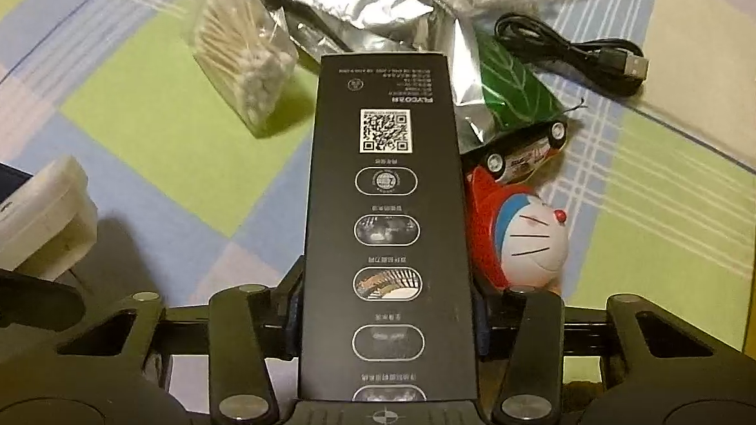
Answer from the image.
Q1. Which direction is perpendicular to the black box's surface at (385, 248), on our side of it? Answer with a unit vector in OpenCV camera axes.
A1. [-0.01, -0.46, -0.89]

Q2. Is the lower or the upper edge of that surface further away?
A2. Upper

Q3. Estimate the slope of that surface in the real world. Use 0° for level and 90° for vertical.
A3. 3 degrees

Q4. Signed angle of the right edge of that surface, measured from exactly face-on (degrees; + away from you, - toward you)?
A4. 0

